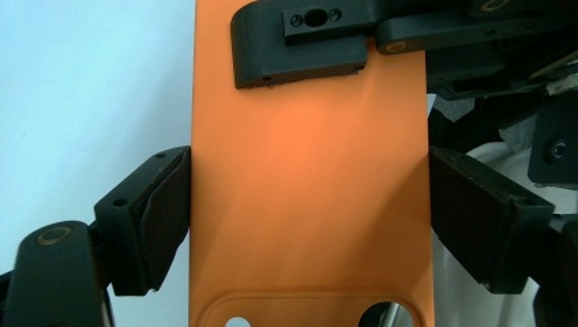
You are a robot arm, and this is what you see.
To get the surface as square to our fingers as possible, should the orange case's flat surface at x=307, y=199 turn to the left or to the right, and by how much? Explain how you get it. Normal (right, down, forward): [-0.01, -0.01, -1.00]
Fingers: [0.00, -0.30, 0.95]
Result: turn it 1° right
